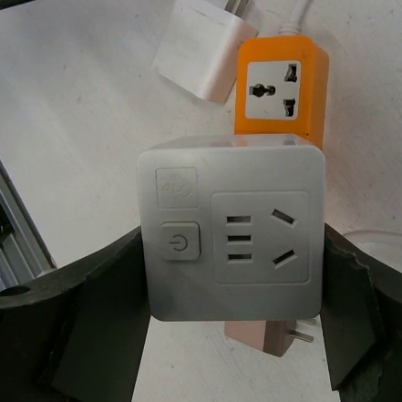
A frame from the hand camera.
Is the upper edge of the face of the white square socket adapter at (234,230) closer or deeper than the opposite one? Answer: closer
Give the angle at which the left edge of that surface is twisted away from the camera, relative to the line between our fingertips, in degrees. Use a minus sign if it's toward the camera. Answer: -1
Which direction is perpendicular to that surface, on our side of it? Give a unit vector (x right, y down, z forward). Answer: (-0.13, 0.21, -0.97)
